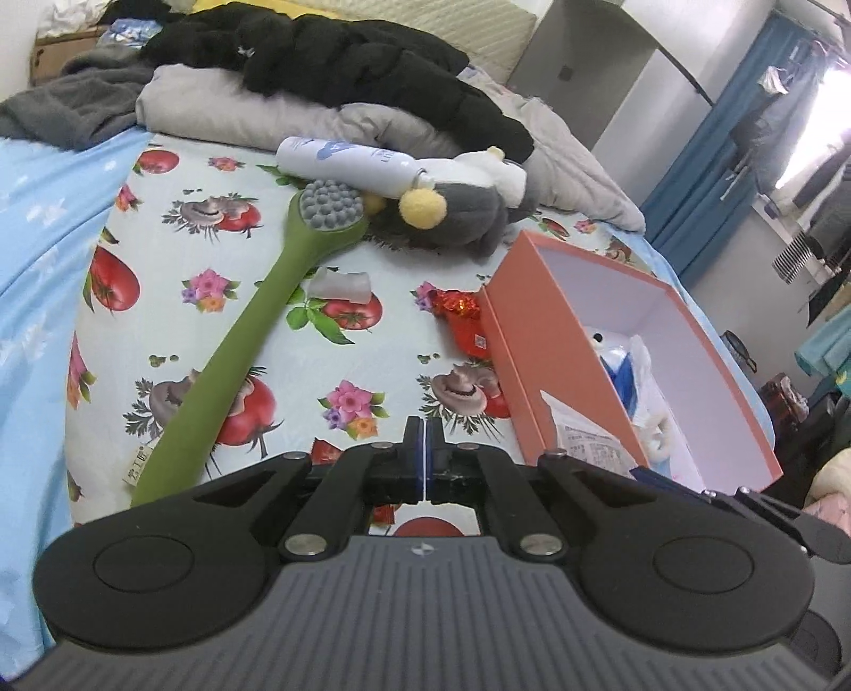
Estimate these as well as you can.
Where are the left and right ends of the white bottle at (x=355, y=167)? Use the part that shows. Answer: (x=276, y=152) and (x=433, y=185)
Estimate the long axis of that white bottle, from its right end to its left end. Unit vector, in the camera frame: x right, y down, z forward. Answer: x=-0.90, y=-0.36, z=0.24
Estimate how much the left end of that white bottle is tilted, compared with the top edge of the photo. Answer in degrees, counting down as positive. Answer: -12
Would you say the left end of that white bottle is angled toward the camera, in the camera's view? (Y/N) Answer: N
